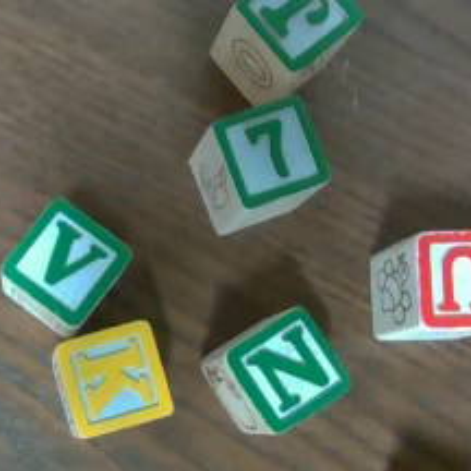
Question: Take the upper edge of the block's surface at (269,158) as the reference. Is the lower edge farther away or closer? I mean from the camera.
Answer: Closer.

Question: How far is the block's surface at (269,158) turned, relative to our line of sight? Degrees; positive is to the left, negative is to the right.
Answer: -19

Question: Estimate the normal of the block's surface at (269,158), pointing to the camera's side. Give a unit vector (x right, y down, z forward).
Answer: x=0.28, y=-0.25, z=-0.93

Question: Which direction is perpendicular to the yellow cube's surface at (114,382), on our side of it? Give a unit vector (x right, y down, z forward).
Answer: x=0.28, y=-0.24, z=-0.93

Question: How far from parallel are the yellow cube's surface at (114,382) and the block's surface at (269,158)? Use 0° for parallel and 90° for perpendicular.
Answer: 1 degree.

